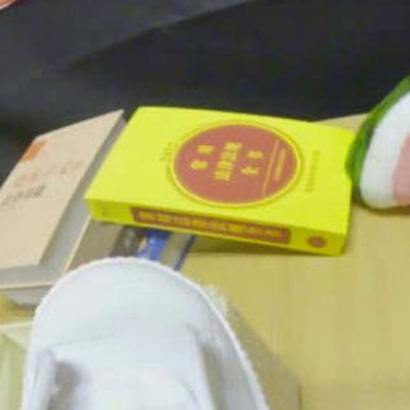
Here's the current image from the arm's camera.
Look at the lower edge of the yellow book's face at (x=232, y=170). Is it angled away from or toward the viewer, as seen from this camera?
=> Toward.
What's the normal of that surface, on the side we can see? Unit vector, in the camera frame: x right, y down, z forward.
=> [-0.07, -0.64, -0.77]
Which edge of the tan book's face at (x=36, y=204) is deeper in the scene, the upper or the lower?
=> Upper.
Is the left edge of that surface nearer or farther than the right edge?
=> Farther.
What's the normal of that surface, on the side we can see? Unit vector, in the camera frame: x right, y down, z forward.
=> [-0.39, -0.68, -0.63]
